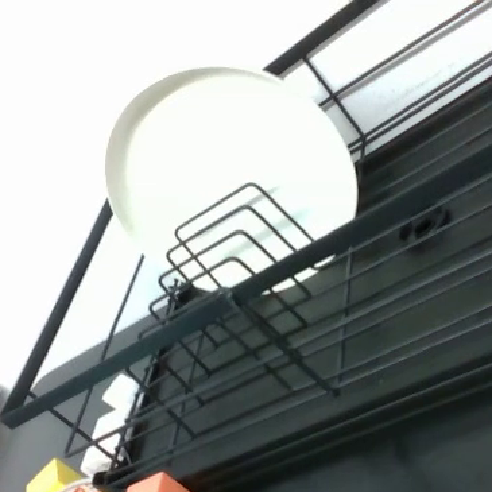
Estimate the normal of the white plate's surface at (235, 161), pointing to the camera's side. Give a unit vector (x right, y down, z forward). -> [-0.13, 0.59, -0.79]
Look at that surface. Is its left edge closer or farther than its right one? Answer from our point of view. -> farther
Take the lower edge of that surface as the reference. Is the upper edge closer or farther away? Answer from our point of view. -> closer
